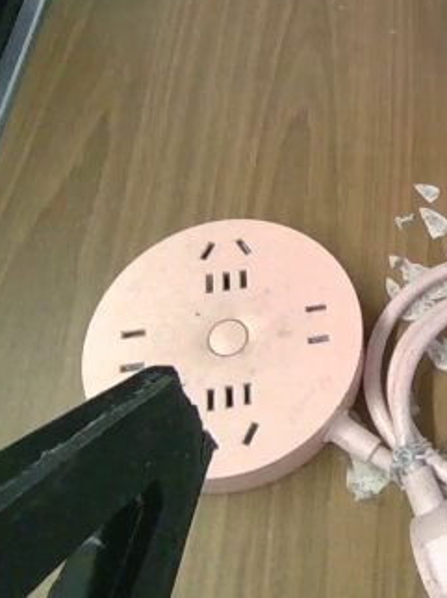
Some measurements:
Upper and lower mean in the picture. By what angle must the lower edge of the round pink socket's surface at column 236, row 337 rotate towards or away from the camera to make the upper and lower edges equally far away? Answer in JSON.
{"turn": "away", "degrees": 19}
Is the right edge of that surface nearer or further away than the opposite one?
nearer
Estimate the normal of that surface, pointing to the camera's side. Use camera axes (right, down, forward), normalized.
(-0.16, -0.37, -0.92)
